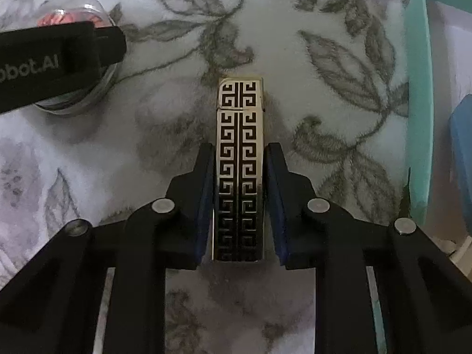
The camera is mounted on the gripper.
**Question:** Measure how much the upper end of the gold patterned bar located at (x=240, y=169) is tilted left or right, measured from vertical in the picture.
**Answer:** 0°.

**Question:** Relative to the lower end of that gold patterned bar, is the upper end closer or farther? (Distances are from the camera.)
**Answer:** Farther.

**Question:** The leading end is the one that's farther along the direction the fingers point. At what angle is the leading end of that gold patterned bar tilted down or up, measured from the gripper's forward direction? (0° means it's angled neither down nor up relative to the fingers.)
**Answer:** 49° up.

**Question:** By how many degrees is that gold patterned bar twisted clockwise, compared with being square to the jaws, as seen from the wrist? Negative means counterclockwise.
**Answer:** 1

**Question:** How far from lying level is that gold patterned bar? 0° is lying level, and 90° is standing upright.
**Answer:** 1°.

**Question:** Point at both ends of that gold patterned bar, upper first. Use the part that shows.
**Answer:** (x=240, y=77) and (x=239, y=261)

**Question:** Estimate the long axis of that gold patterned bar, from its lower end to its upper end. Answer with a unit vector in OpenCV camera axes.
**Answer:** x=0.01, y=-0.99, z=0.10

